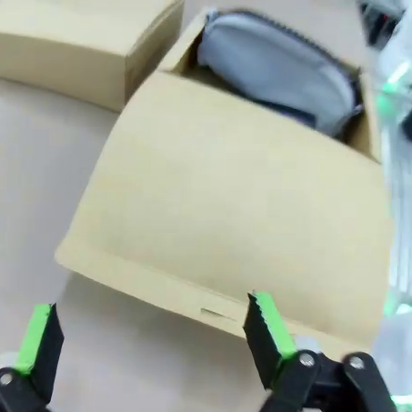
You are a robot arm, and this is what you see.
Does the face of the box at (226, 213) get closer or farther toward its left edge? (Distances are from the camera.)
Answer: closer
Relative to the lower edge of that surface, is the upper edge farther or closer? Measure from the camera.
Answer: farther
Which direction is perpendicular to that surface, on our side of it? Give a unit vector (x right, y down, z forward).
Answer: [0.17, -0.48, -0.86]
